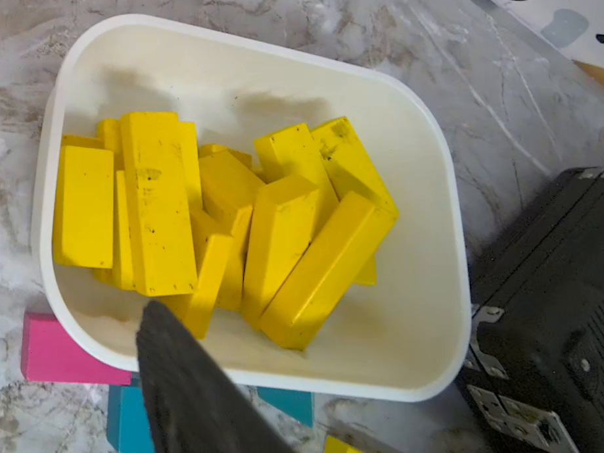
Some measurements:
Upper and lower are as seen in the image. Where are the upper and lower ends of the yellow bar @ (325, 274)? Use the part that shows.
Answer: (373, 202) and (278, 345)
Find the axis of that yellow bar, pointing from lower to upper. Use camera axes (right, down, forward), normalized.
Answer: x=0.54, y=-0.81, z=0.24
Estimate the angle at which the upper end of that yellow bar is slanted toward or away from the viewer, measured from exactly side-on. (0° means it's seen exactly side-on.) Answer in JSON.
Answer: {"direction": "away", "degrees": 11}
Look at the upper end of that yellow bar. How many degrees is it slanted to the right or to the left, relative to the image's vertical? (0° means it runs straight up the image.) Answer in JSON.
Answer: {"direction": "right", "degrees": 34}
